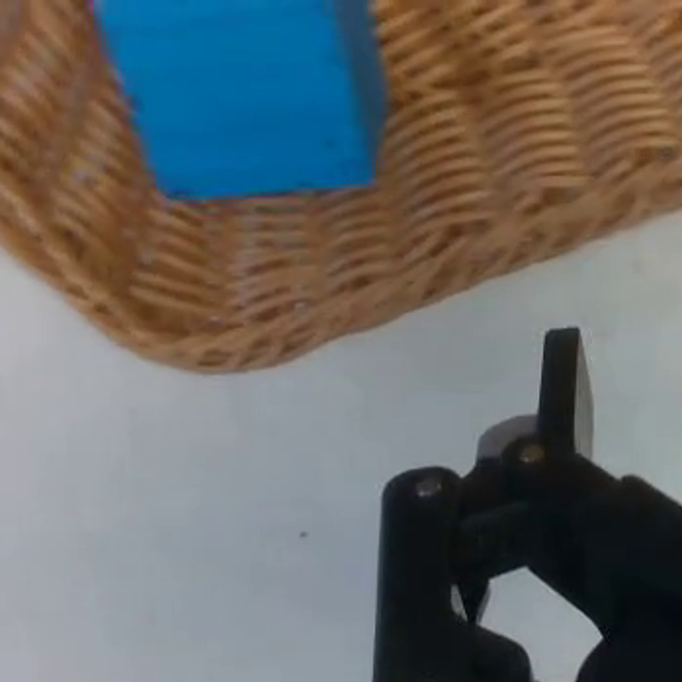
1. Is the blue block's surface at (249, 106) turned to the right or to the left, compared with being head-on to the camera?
to the left
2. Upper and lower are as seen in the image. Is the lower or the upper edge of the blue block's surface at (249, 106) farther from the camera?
the lower edge
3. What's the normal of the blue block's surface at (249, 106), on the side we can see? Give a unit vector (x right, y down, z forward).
[-0.13, 0.58, -0.81]
